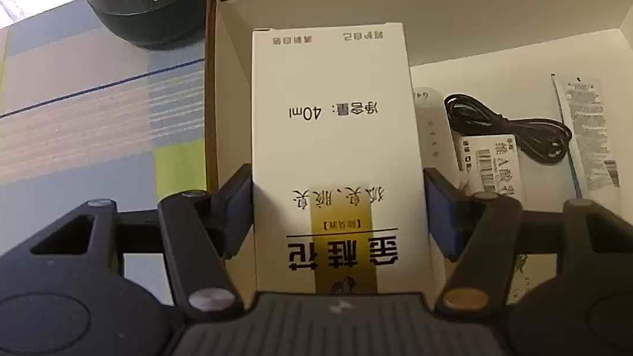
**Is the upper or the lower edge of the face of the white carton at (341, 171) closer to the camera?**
Lower

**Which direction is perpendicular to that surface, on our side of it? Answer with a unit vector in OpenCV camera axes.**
x=-0.03, y=-0.16, z=-0.99

